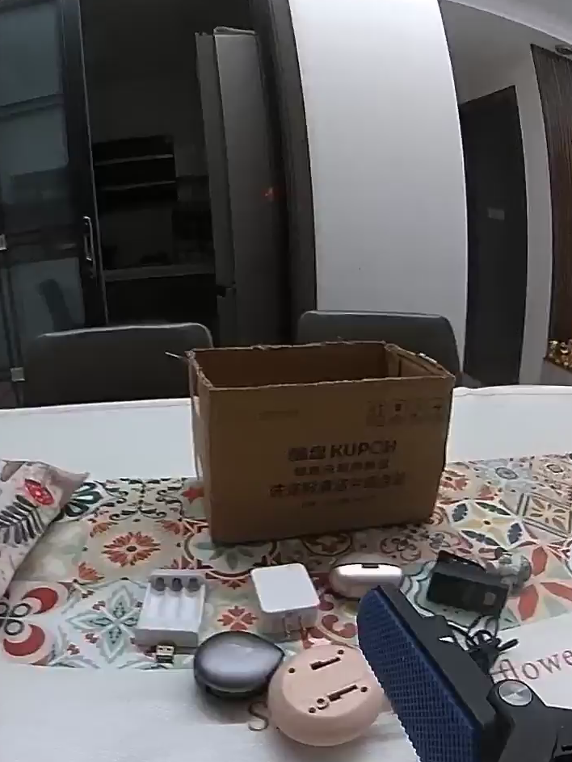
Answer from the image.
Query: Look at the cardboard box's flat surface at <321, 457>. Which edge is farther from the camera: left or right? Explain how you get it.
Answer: Normal (right, down, forward): x=0.26, y=0.31, z=-0.91
Result: Right.
